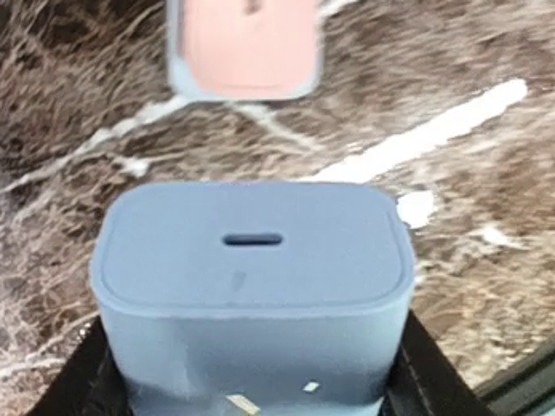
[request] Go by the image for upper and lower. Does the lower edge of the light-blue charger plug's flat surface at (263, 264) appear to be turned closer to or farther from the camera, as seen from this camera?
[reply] closer to the camera
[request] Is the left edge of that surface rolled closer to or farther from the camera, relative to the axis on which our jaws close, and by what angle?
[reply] 0 deg
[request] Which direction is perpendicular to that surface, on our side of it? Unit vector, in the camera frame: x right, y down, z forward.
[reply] x=0.01, y=-0.77, z=-0.64
